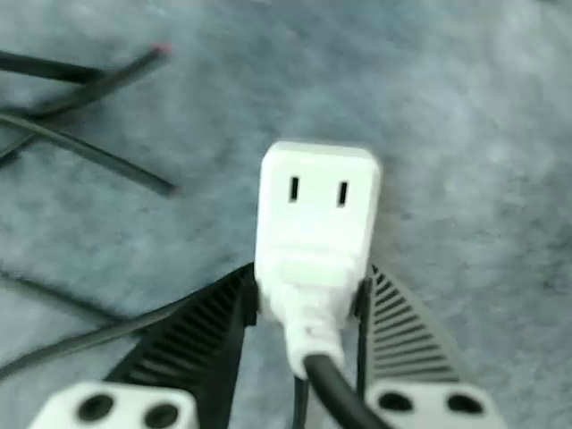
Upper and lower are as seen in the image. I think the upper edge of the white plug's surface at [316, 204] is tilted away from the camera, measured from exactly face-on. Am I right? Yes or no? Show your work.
Normal (right, down, forward): x=-0.17, y=0.36, z=-0.92
Result: No.
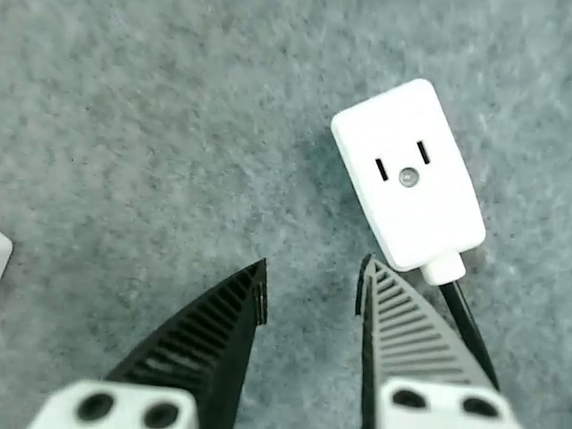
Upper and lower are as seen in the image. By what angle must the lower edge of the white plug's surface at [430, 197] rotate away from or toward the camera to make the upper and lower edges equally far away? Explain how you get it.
Normal (right, down, forward): x=-0.24, y=0.05, z=-0.97
Result: 0°.
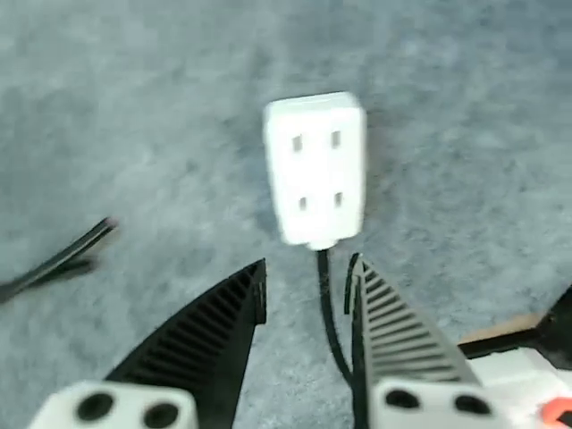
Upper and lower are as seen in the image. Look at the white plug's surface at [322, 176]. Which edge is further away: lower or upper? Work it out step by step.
Normal (right, down, forward): x=0.04, y=0.57, z=-0.82
Result: Lower.
